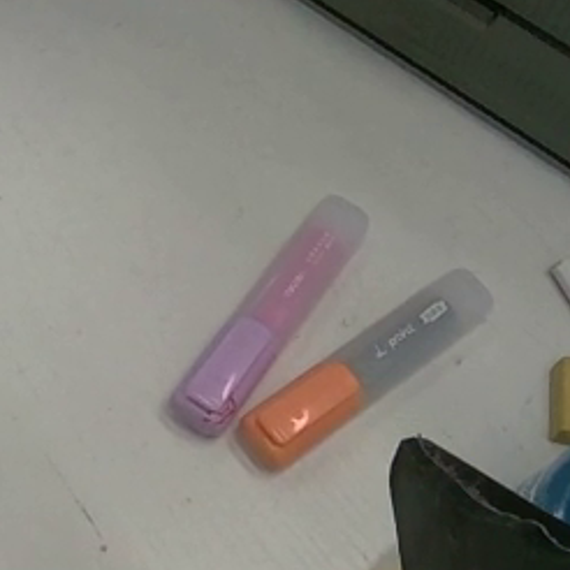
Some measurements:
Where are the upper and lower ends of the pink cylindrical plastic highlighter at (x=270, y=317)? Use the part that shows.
(x=354, y=205) and (x=187, y=427)
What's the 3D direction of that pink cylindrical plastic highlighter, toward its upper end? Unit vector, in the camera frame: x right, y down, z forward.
[0.49, -0.66, 0.57]
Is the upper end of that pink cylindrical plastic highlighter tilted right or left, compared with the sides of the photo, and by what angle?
37 degrees right.
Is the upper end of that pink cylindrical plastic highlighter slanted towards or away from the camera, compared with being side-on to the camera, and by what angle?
34 degrees away.
